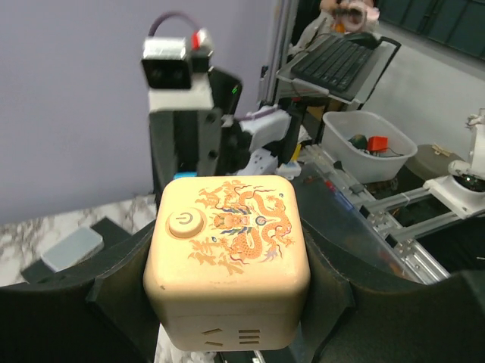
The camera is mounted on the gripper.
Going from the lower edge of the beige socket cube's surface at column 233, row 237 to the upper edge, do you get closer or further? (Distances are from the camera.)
further
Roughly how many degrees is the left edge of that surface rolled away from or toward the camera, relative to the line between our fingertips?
0 deg
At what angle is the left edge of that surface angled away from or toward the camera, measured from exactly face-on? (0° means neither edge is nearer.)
2 deg away
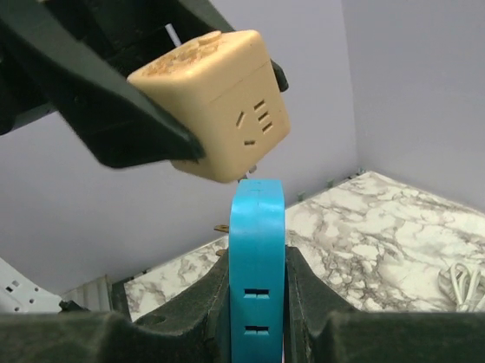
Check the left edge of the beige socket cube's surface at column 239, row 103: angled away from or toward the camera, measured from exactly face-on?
toward
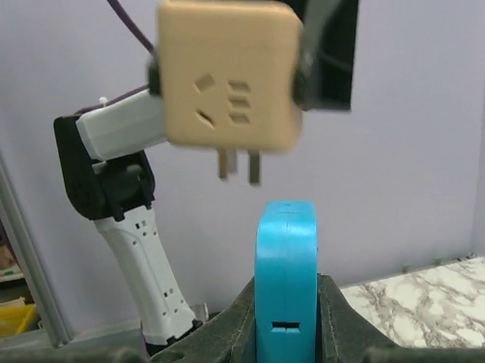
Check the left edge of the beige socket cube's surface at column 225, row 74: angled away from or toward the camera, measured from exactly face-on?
away
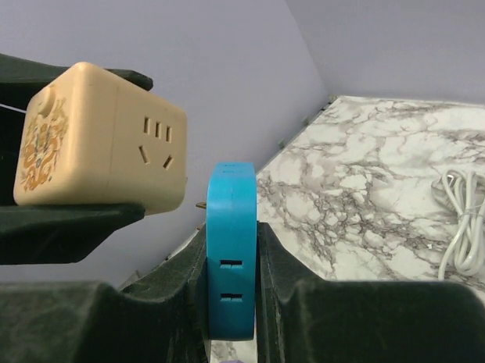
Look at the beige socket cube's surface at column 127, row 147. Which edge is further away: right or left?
right
